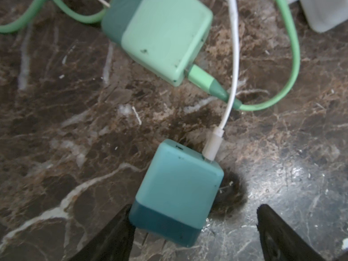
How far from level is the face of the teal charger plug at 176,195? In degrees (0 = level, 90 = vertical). 3°
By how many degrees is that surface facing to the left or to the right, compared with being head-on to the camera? left by 3°
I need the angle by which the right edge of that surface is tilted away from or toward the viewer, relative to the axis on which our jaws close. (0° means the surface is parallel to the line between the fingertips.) away by 4°
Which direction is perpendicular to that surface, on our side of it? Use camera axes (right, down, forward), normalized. [-0.07, 0.04, -1.00]
